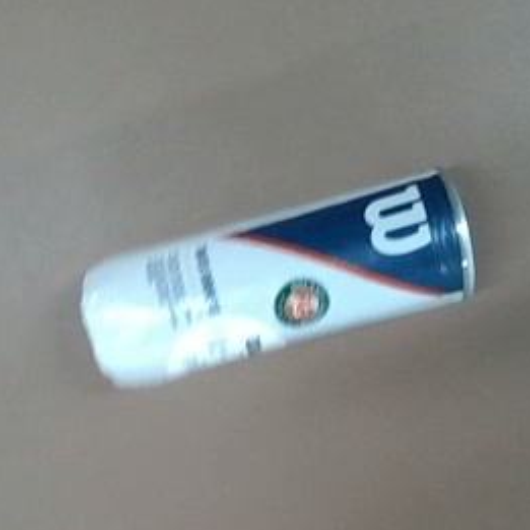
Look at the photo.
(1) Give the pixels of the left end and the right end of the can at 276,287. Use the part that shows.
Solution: 90,342 and 469,230
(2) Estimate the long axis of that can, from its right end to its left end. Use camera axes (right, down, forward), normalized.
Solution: (-0.96, 0.28, 0.04)
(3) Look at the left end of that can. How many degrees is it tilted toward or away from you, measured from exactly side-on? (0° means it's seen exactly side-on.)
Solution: 2 degrees away from me
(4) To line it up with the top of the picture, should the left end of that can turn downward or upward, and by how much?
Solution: turn it 16 degrees upward
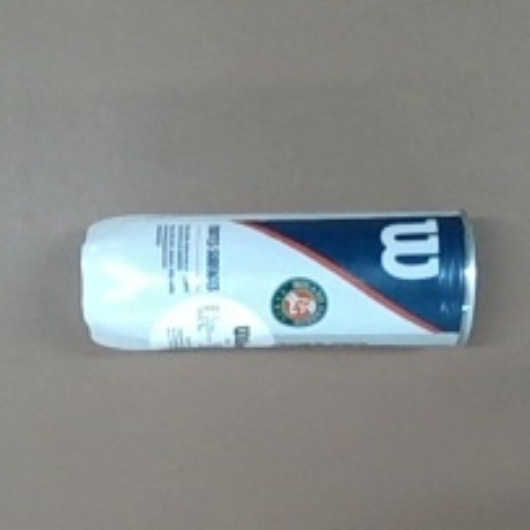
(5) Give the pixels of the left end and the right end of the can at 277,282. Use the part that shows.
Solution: 83,289 and 473,276
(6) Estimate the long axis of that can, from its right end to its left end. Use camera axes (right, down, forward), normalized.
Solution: (-1.00, 0.04, 0.03)
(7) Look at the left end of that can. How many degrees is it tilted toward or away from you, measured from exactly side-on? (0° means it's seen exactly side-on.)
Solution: 1 degree away from me
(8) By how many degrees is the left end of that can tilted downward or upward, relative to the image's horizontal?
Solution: 2 degrees downward
